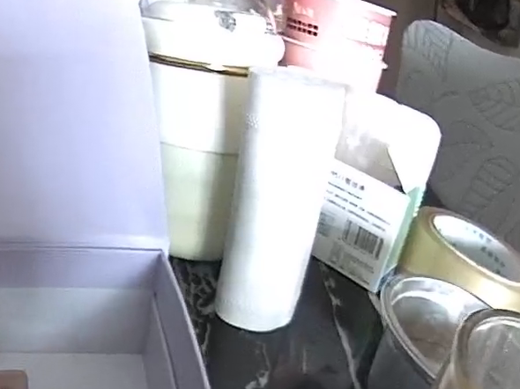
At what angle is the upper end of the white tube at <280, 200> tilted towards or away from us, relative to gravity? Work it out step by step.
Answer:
Ends: upper <302, 70>; lower <248, 330>
Axis, lower to upper (right, down, forward): x=0.21, y=-0.91, z=-0.36
Up: x=0.22, y=-0.90, z=-0.36
Result: 0°
